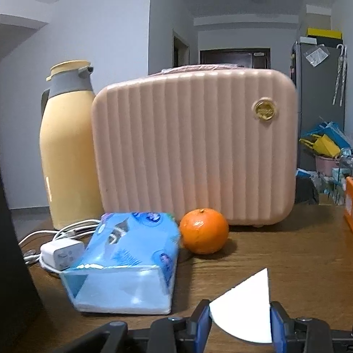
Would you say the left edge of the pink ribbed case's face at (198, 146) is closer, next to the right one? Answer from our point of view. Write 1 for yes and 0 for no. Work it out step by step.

Normal (right, down, forward): [-0.24, 0.23, -0.94]
Result: 0

